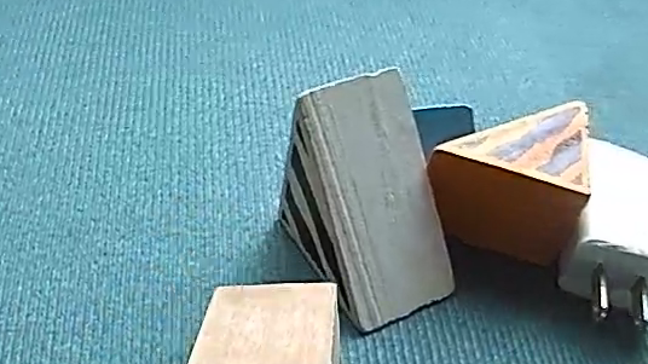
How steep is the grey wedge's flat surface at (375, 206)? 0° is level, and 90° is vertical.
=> 44°
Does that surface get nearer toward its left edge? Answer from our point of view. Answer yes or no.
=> yes
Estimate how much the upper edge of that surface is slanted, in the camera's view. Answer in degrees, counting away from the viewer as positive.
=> 0
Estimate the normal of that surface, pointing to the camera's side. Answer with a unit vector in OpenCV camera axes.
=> (0.47, -0.03, -0.88)
